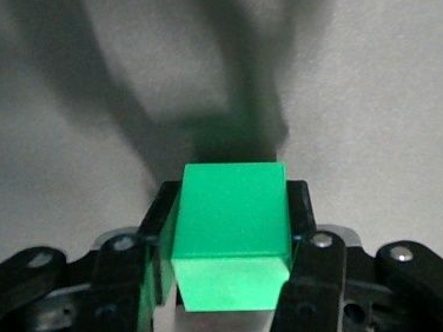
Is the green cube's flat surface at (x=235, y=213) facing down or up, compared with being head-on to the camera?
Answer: up
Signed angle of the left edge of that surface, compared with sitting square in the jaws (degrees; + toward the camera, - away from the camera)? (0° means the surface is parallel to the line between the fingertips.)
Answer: 2
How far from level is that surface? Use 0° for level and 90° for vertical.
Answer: 88°
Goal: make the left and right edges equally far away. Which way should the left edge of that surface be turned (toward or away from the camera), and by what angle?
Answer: turn it toward the camera by 2°
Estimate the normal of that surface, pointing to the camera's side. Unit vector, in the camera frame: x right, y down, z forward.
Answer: (-0.04, -0.62, -0.79)
